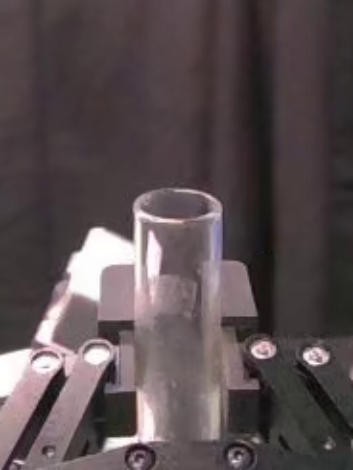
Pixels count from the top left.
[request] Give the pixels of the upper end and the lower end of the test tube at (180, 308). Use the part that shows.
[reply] (179, 188) and (180, 440)
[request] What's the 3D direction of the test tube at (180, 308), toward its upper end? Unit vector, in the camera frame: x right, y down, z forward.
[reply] [0.00, -0.98, -0.20]
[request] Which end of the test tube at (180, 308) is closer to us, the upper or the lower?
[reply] Upper
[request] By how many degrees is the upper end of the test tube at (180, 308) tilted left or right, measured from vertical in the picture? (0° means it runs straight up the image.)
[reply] 0°
